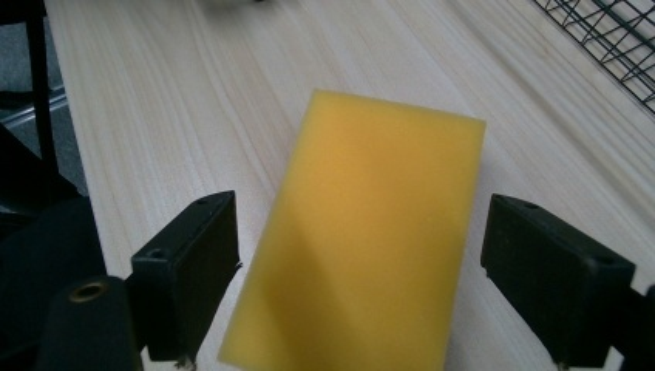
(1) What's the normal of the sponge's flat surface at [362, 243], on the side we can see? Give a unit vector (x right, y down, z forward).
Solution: [-0.10, -0.35, -0.93]
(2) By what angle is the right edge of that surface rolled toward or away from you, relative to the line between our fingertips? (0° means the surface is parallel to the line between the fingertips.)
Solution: toward by 6 degrees
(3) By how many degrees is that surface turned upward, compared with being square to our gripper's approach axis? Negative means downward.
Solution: 37
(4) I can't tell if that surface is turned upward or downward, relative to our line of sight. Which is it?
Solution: up
